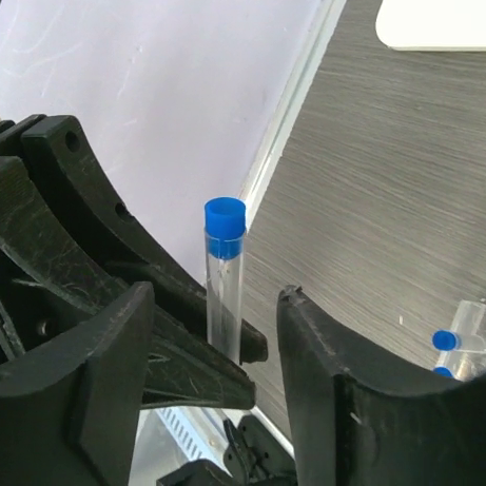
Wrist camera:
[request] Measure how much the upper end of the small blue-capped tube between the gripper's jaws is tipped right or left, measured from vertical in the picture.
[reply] right by 2 deg
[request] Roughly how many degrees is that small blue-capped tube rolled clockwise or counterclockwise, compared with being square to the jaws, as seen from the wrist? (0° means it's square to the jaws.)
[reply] clockwise by 1 deg
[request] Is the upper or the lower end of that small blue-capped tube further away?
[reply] the lower end
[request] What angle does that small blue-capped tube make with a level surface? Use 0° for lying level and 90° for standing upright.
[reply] 28 deg
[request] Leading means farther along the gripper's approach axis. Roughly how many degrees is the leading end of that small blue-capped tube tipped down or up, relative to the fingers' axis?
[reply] up by 75 deg
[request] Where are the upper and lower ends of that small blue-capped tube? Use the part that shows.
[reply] (x=228, y=197) and (x=222, y=364)
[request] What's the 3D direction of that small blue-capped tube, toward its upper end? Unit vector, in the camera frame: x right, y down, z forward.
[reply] x=0.05, y=-0.81, z=-0.59
